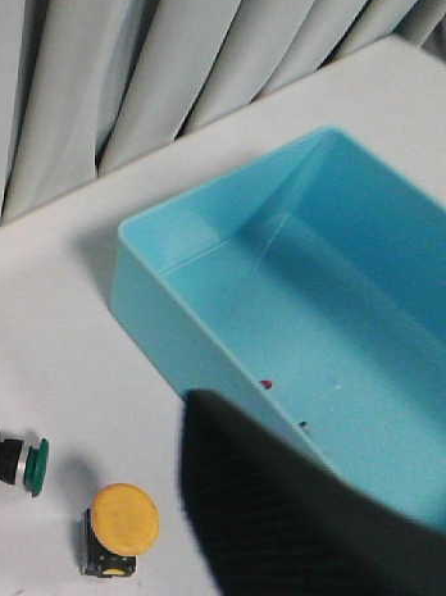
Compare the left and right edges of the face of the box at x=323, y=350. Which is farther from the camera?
right
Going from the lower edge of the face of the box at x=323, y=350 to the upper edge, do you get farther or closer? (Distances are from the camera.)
farther
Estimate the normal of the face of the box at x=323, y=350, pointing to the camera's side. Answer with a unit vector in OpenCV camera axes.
[0.31, -0.53, -0.79]
